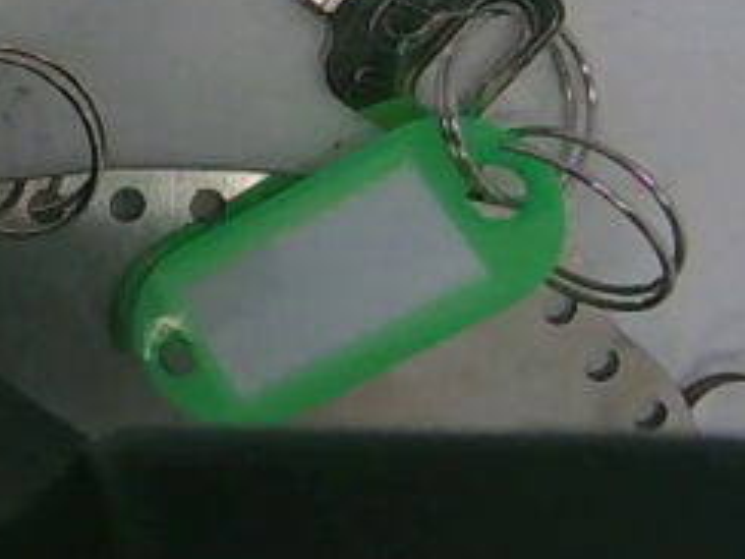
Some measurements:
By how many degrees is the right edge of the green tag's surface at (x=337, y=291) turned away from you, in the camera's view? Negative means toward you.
8
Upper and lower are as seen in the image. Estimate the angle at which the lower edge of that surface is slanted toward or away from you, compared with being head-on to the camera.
0 deg
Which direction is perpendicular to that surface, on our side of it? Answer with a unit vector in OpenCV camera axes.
(0.16, -0.01, -0.99)
